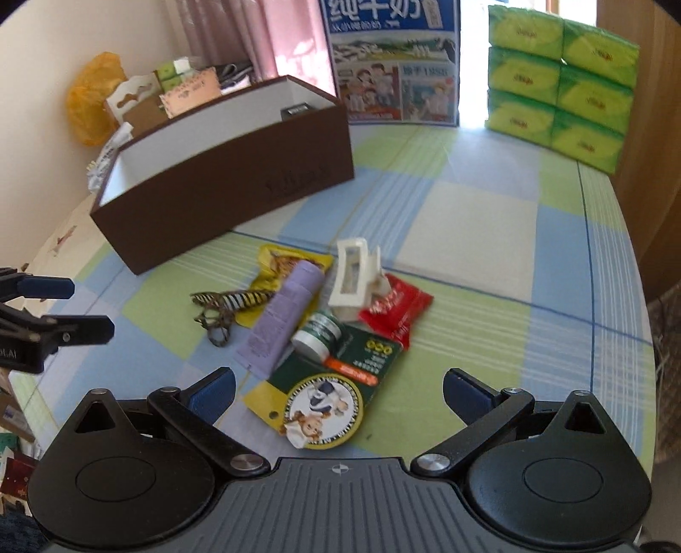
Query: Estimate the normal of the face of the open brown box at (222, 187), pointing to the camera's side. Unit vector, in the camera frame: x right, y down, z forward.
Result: (0.42, 0.67, -0.61)
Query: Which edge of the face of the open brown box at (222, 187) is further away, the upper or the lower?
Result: the lower edge
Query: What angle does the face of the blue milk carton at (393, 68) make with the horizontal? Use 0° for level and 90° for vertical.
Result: 90°
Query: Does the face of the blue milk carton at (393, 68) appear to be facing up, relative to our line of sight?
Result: no
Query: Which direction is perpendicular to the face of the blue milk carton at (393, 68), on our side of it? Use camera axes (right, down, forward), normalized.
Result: (-0.18, 0.78, -0.60)
